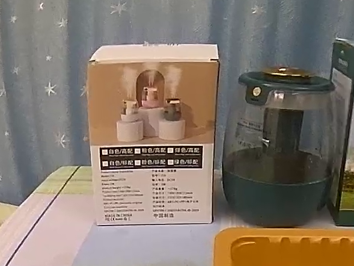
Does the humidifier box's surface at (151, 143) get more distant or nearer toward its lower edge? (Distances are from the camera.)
more distant
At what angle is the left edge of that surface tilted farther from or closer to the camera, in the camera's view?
farther from the camera by 6°
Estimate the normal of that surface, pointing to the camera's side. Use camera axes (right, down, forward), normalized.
(-0.05, 0.27, -0.96)
